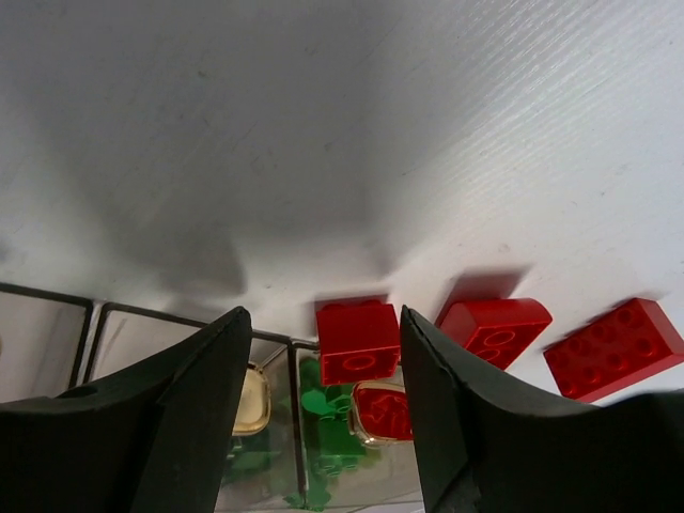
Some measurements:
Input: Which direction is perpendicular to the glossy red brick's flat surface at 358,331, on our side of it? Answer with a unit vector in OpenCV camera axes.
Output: [0.06, -0.58, -0.81]
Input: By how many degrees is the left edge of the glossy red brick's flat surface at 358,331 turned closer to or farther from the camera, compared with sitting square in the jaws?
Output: closer to the camera by 3 degrees
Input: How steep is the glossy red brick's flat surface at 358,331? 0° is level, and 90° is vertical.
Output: 88 degrees
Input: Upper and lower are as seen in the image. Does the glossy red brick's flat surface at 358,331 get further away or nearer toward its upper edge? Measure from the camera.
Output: further away
